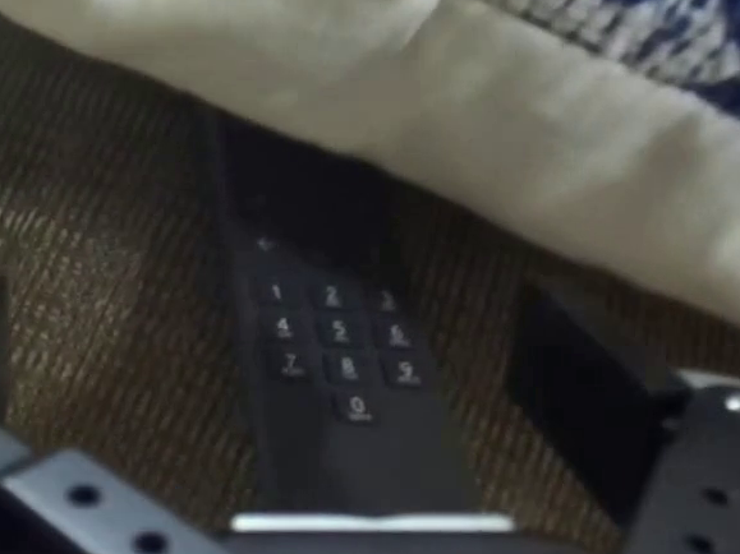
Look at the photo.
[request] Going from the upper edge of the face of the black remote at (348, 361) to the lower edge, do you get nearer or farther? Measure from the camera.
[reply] Nearer.
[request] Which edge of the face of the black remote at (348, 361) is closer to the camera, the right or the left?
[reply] Left.
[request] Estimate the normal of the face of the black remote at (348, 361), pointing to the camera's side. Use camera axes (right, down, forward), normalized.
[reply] (0.31, -0.57, -0.76)
